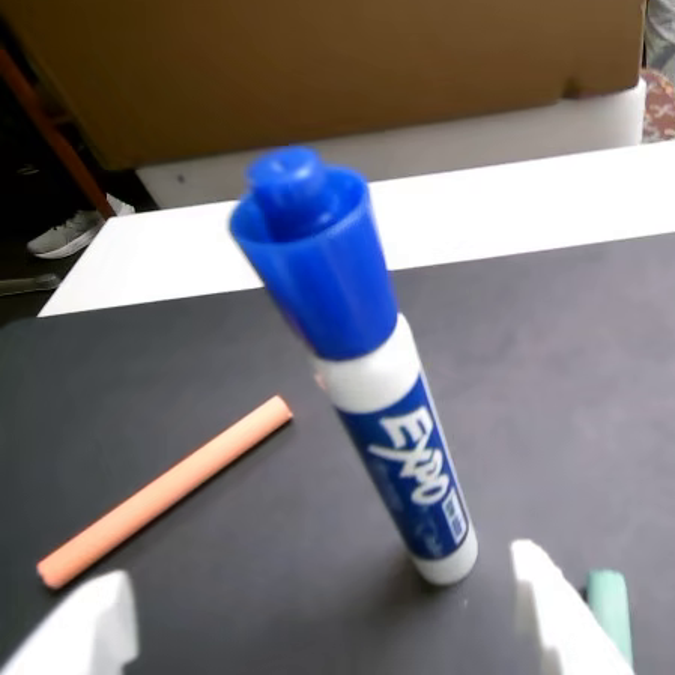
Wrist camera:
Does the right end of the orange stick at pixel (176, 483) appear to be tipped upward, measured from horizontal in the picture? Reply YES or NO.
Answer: YES
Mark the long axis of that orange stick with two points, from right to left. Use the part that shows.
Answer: (285, 403) and (43, 581)
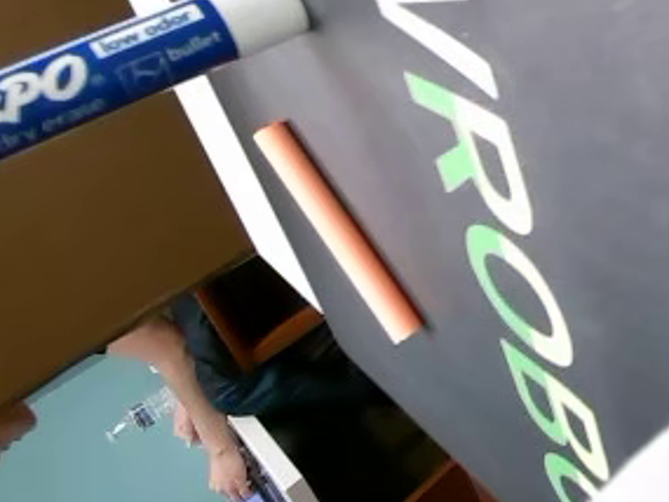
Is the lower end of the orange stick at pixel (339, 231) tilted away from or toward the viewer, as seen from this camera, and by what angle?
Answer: 6 degrees toward the viewer
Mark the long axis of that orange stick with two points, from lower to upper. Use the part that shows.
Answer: (412, 335) and (265, 125)
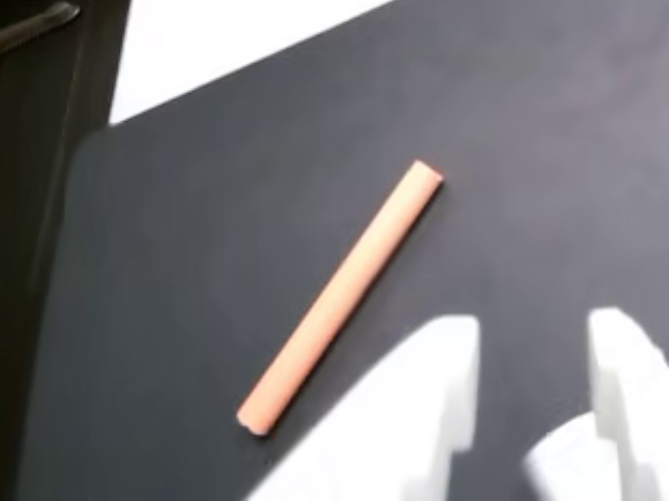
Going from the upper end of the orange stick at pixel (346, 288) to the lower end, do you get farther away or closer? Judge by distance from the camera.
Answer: farther away
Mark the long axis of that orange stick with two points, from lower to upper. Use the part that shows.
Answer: (246, 427) and (432, 168)
